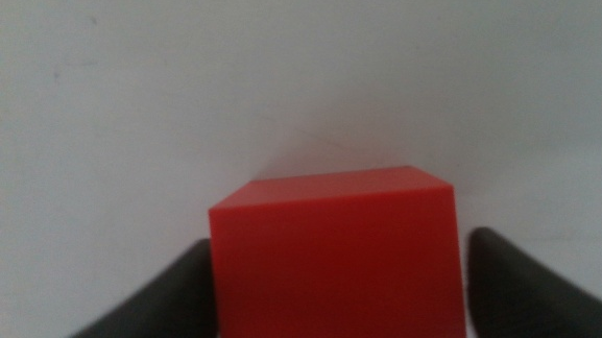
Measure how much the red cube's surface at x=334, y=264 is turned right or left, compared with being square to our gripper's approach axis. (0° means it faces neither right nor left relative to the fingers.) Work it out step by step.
Normal (right, down, forward): (-0.03, 0.00, -1.00)
Fingers: (0.06, -0.41, 0.91)
Result: 3° right.
